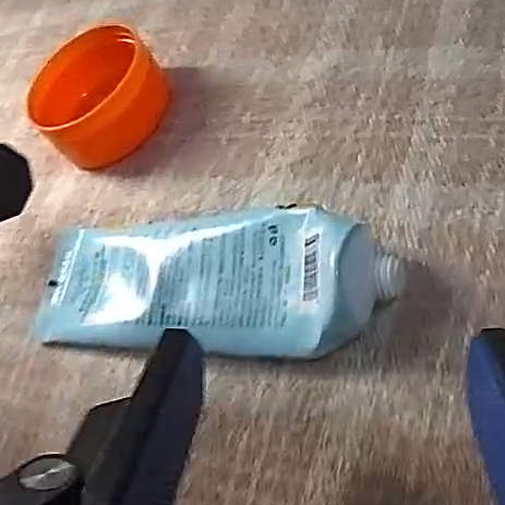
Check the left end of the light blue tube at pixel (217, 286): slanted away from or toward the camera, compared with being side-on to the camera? away
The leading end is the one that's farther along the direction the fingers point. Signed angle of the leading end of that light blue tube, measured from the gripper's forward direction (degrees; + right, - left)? -68
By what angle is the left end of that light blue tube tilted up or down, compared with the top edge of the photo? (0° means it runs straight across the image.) 2 degrees down
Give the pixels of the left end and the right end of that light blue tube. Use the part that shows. (32, 291) and (403, 275)
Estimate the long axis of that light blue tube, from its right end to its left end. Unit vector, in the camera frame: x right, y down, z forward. (-0.85, 0.07, 0.53)
